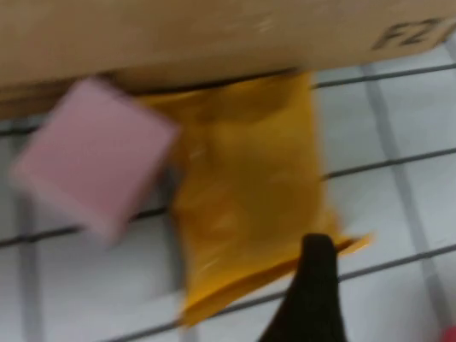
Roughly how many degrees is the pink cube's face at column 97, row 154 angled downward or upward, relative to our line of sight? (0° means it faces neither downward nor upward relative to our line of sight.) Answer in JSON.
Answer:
{"direction": "up", "degrees": 19}
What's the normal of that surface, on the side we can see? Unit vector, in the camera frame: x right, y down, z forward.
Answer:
x=0.12, y=-0.29, z=-0.95
